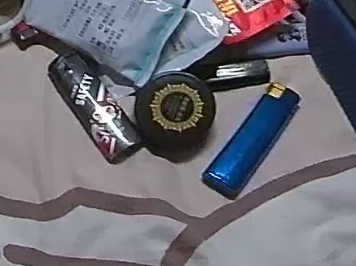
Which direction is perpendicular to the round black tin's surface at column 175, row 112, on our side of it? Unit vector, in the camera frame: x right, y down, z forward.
(0.10, -0.24, -0.97)
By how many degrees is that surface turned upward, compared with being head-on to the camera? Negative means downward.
16
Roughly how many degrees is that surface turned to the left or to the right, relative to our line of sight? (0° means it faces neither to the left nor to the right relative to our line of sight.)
To the right by 6 degrees.
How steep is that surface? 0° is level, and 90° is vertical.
12 degrees.
